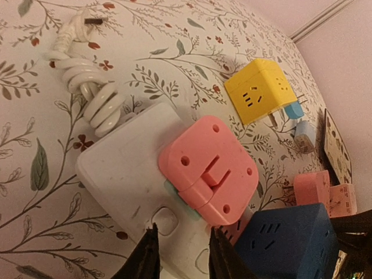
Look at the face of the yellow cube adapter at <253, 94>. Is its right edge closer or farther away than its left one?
Closer

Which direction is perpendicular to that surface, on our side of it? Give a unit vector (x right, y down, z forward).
(-0.75, 0.25, -0.61)

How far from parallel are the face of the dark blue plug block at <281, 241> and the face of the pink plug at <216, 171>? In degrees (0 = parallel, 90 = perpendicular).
87 degrees

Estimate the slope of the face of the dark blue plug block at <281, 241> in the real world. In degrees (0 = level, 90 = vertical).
87 degrees

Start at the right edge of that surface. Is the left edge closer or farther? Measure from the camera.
Farther

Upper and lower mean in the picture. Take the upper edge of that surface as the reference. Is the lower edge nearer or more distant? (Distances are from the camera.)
Nearer

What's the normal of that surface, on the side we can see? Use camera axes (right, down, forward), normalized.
(-0.57, -0.82, -0.10)

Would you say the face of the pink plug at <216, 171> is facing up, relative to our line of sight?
Yes

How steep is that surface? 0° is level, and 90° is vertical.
2 degrees

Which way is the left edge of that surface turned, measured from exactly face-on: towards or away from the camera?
Towards the camera

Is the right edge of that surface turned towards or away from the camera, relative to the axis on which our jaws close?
Away from the camera

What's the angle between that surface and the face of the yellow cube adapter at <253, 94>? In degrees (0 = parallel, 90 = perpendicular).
88 degrees

